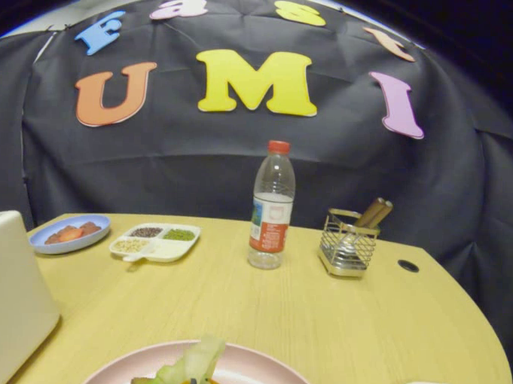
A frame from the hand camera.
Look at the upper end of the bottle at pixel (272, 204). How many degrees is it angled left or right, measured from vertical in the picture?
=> right by 7°
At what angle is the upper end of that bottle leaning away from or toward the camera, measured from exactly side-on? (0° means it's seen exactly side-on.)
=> toward the camera by 8°
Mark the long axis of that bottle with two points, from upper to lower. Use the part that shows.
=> (278, 141) and (262, 268)
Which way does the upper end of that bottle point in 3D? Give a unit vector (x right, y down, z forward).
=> [0.10, -0.99, -0.08]
